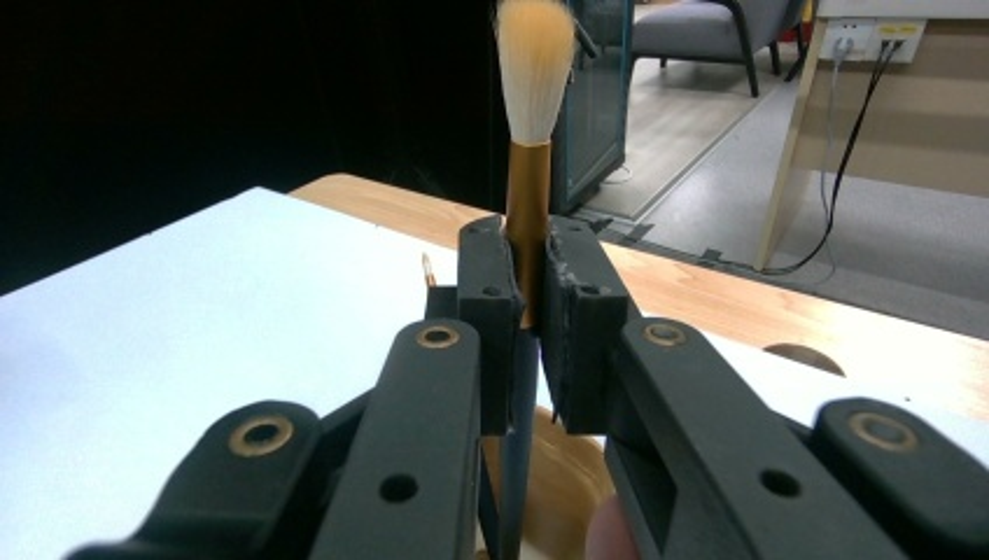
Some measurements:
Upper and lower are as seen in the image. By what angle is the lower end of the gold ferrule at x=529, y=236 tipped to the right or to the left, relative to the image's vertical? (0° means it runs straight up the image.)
0°
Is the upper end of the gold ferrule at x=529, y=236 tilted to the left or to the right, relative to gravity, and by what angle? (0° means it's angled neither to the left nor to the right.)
right by 2°
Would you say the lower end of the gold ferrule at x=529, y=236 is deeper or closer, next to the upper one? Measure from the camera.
deeper
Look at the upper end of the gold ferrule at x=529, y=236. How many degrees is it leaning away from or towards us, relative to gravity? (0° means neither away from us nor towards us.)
away by 18°
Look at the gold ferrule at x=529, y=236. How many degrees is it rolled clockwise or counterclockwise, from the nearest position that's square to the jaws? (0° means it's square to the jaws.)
CCW by 2°
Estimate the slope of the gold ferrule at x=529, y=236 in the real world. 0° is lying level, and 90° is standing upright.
72°
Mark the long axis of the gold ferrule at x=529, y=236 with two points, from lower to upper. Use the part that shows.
x=529, y=327 and x=528, y=143
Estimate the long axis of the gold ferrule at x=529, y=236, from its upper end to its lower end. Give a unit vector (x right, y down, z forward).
(0.02, 0.96, 0.28)
